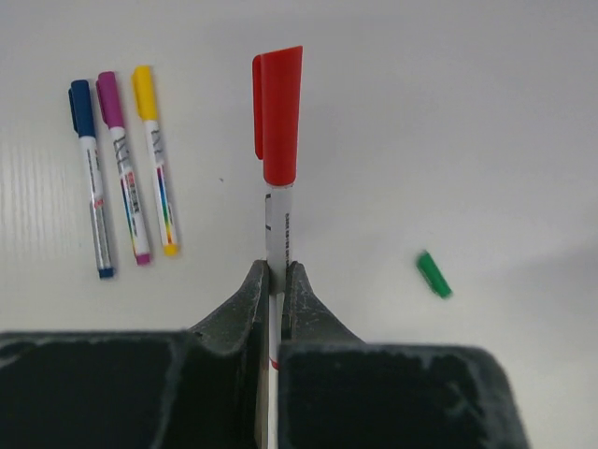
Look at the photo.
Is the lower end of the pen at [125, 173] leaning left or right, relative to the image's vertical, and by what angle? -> Right by 12°
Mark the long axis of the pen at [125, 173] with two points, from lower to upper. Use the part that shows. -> [145, 264] and [104, 71]
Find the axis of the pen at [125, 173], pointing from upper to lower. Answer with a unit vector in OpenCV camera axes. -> [0.23, 0.97, -0.06]
